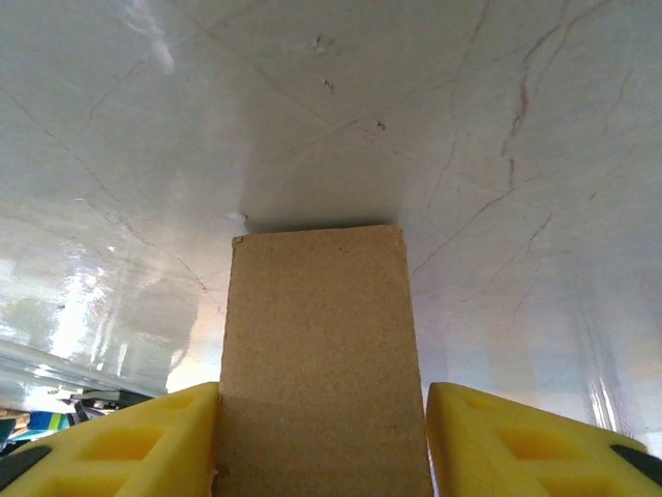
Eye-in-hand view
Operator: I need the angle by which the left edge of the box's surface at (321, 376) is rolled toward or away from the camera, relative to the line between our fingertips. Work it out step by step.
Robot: Normal (right, down, forward): x=-0.12, y=-0.39, z=-0.91
Line between the fingertips: x=1.00, y=-0.01, z=0.01
Result: 8° away
